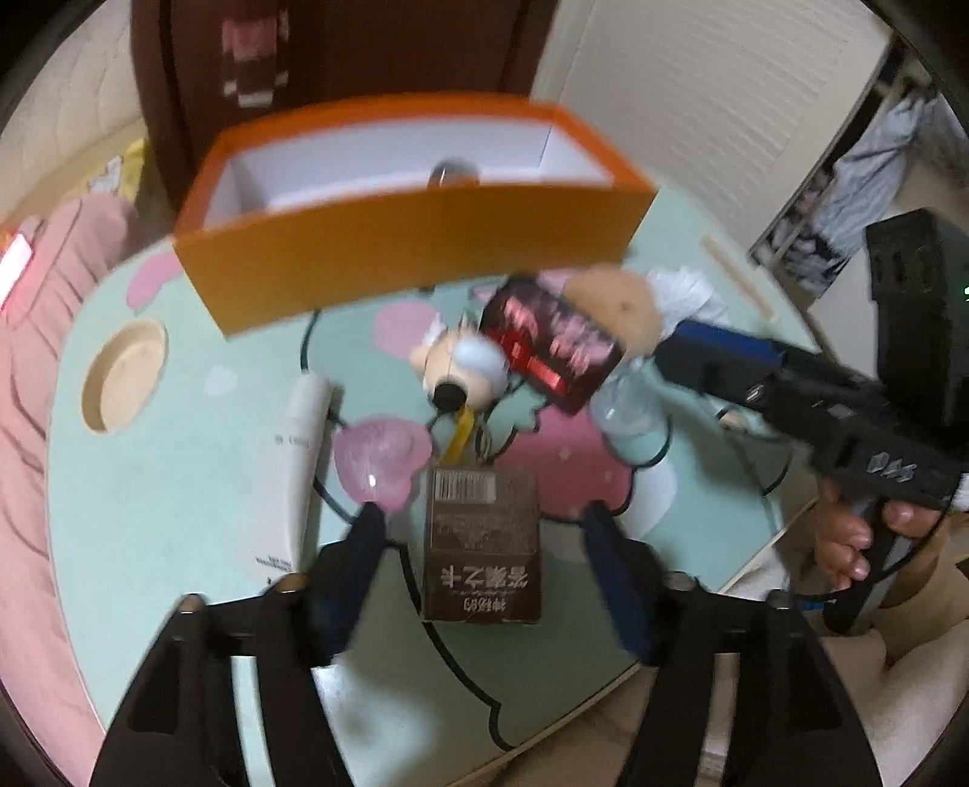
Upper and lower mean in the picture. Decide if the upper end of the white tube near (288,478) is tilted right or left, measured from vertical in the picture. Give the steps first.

Ends: upper (316,374); lower (270,584)
Result: right

